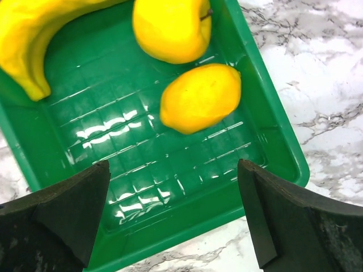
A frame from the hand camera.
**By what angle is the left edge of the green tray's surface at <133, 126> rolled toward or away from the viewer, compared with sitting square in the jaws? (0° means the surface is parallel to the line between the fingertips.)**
0°.

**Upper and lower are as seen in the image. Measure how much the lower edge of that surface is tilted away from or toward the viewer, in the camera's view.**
0°.

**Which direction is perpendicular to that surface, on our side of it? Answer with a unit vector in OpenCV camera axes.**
(-0.01, 0.05, -1.00)

